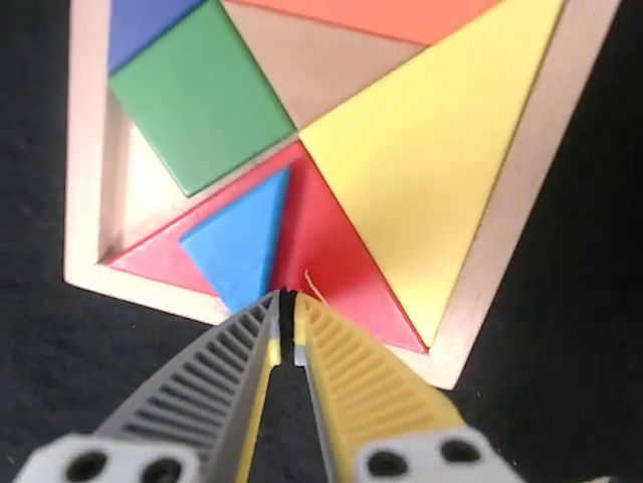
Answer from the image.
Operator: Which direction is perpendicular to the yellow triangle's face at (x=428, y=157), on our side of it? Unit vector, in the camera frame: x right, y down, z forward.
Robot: [-0.13, 0.31, -0.94]
